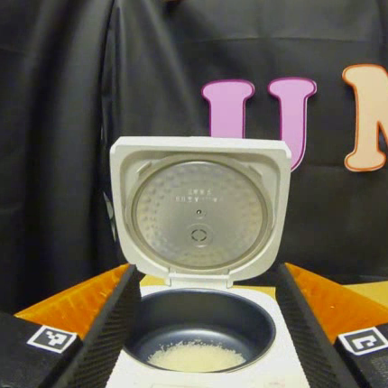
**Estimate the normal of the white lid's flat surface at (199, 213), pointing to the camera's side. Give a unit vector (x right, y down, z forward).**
(-0.20, 0.45, -0.87)

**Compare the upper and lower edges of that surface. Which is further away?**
The lower edge

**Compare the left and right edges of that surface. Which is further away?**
The left edge

